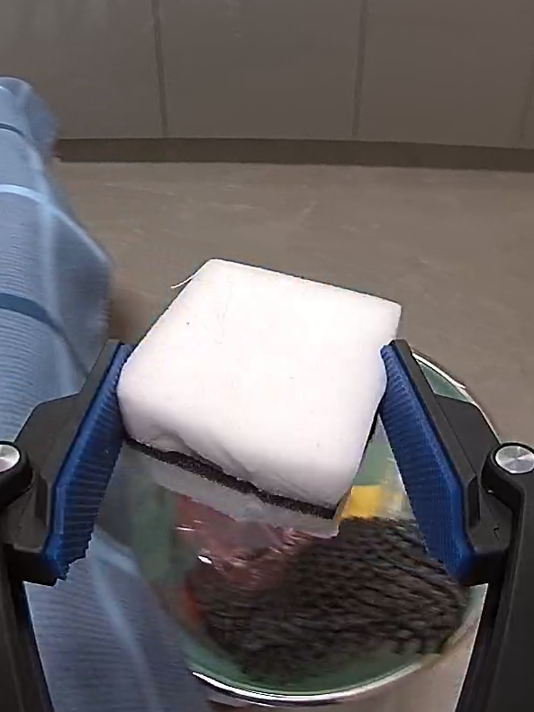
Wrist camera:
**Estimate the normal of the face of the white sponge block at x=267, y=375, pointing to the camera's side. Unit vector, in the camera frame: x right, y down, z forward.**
[0.07, -0.69, -0.72]

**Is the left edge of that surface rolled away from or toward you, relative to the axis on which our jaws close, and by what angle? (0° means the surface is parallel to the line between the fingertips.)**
Toward by 3 deg.

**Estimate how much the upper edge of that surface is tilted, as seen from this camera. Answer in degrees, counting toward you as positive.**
-41

